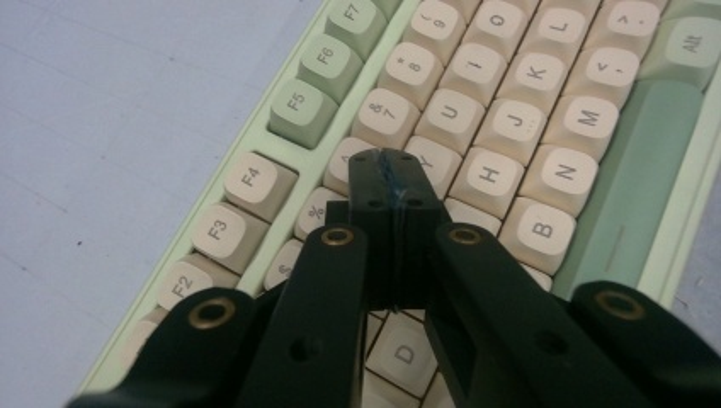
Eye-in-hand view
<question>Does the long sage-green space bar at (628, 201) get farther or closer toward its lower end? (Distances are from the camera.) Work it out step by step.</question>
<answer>Ends: lower (582, 305); upper (681, 82)
Axis, upper to lower (right, down, forward): x=-0.50, y=0.85, z=-0.17
Result: closer</answer>
